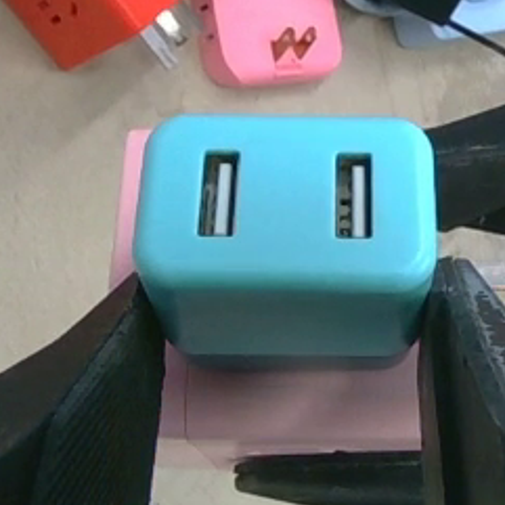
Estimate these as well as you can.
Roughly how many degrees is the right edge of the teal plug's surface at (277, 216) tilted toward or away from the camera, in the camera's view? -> 5° toward.
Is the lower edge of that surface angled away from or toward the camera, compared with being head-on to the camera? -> Toward.
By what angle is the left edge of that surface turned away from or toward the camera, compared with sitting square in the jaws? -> 1° away.
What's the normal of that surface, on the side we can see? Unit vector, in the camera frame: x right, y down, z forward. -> (-0.11, -0.28, -0.96)
